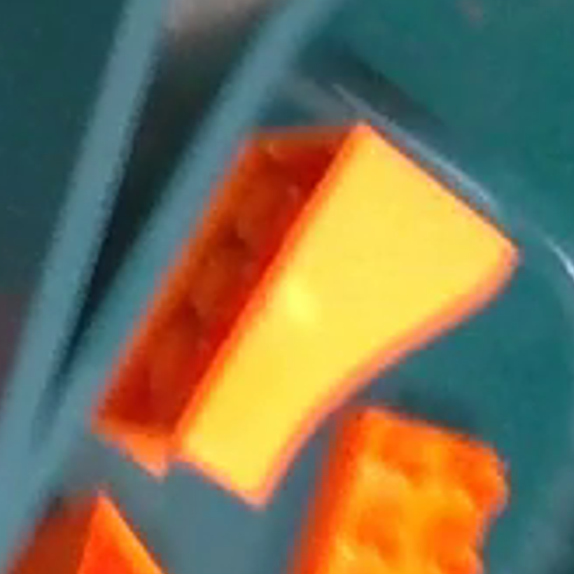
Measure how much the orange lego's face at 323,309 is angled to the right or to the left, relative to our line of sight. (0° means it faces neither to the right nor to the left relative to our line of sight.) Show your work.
Normal (right, down, forward): x=0.61, y=0.04, z=-0.79
Result: right by 39 degrees
